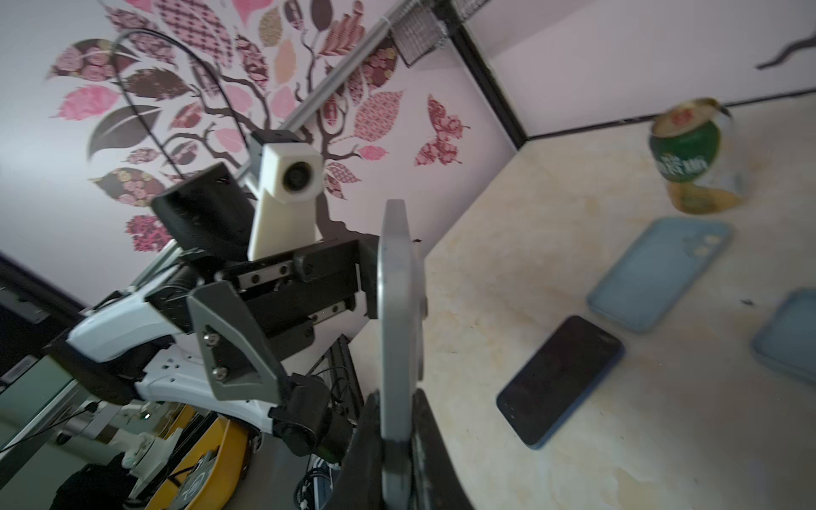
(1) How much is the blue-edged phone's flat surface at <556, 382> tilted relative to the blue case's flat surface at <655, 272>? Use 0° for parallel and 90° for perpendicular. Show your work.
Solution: Normal (right, down, forward): (-0.67, -0.64, -0.37)
Other normal: (-0.65, -0.65, -0.39)
Result: 2°
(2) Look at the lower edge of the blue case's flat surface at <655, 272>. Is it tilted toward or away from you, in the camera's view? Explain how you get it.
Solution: Normal (right, down, forward): (-0.65, -0.65, -0.39)
Result: toward
